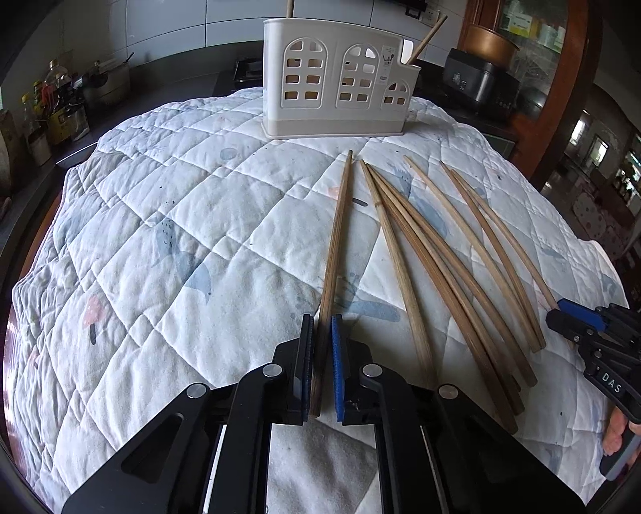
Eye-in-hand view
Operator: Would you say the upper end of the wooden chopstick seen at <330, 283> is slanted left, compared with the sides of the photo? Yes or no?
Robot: no
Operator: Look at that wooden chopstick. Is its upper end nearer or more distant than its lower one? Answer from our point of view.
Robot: more distant
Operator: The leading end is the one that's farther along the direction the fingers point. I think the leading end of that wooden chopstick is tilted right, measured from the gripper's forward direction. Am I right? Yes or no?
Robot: yes
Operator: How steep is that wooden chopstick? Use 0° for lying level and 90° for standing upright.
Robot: 0°
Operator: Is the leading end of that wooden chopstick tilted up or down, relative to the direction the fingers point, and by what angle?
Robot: up by 37°
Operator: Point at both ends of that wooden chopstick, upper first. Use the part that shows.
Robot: <348, 149> and <310, 416>
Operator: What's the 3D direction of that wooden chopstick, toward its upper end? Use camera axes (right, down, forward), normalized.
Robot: x=0.14, y=-0.77, z=0.62
